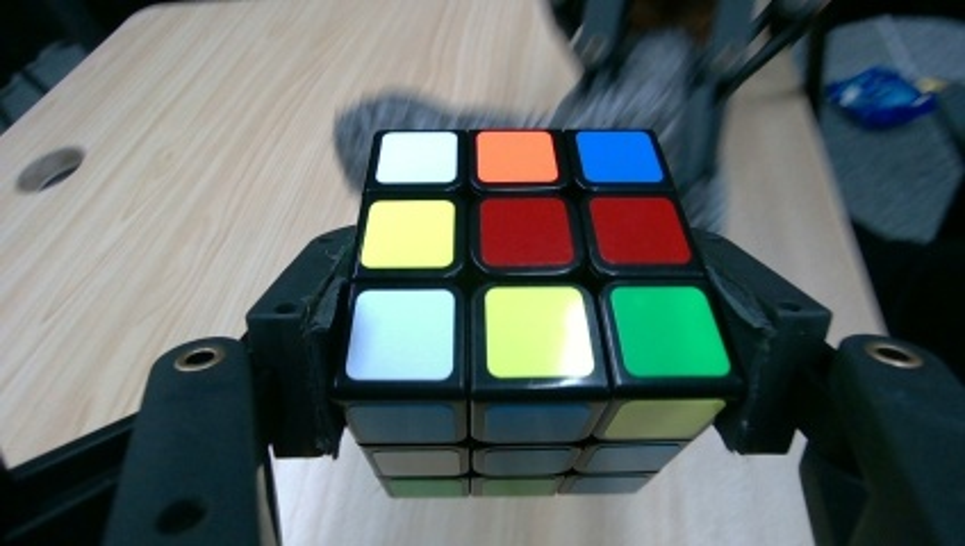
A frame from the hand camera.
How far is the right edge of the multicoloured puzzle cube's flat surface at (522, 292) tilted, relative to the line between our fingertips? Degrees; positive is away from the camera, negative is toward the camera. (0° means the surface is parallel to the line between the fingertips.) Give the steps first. Normal (right, down, forward): (0.01, -0.54, -0.84)
Line between the fingertips: (1.00, 0.00, 0.00)
Result: 0
